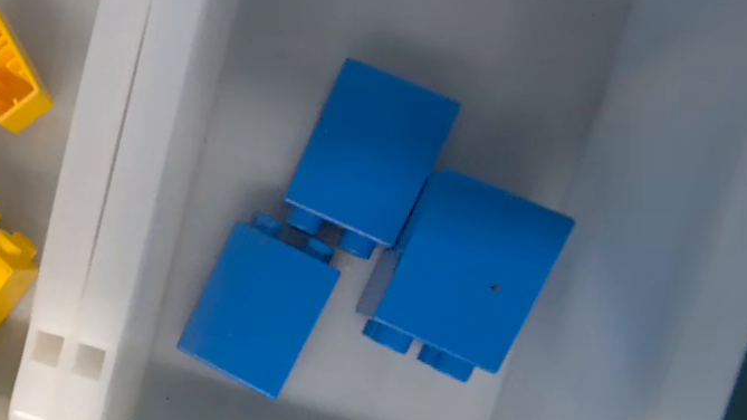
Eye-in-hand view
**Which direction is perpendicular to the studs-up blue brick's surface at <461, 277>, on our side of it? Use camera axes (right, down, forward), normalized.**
(0.15, -0.10, -0.98)

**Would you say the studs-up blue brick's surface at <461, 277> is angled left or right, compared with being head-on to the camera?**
Right.

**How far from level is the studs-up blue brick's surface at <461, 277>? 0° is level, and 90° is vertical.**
1 degree.

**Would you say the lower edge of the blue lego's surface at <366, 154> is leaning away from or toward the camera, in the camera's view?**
Toward the camera.

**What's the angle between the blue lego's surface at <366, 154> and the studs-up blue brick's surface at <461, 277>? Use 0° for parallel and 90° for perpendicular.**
1 degree.

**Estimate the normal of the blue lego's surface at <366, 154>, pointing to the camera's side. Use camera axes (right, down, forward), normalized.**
(0.14, -0.12, -0.98)

